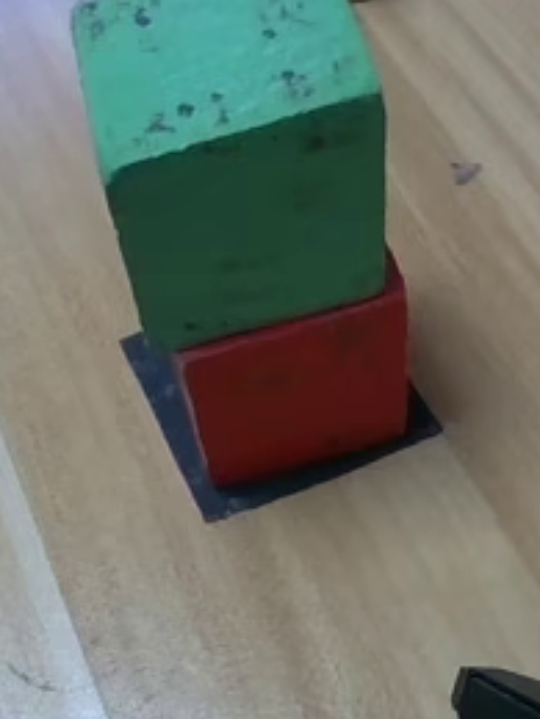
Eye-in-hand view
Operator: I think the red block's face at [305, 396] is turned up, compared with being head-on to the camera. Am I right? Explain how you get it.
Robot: Normal (right, down, forward): x=0.25, y=0.69, z=-0.68
Result: No
